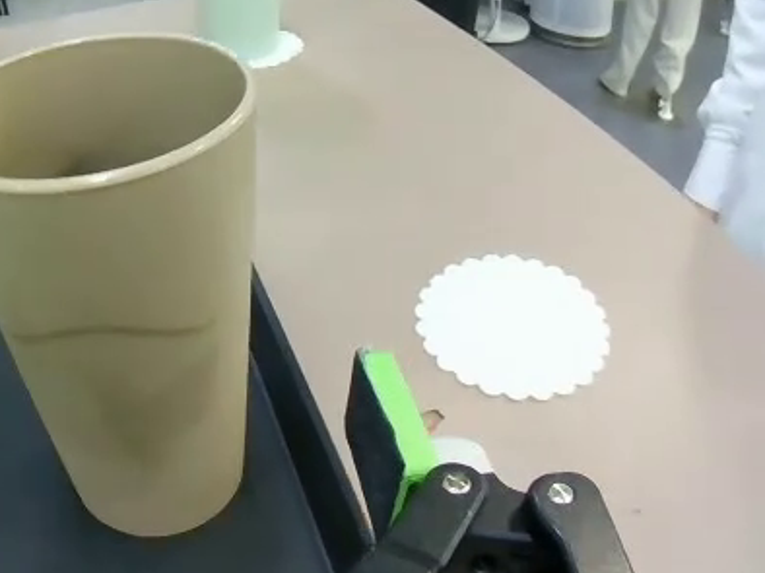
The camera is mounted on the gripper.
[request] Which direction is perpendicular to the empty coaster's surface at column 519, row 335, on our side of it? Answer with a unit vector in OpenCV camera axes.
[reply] [0.07, -0.76, -0.65]
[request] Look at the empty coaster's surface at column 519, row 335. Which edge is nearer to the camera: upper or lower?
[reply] The lower edge
